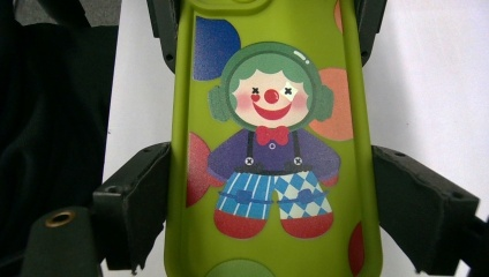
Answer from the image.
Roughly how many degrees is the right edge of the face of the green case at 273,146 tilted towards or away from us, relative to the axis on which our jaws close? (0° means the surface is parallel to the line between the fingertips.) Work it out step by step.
Normal (right, down, forward): [0.00, -0.21, -0.98]
Line between the fingertips: [1.00, 0.01, 0.01]
Result: 0 degrees
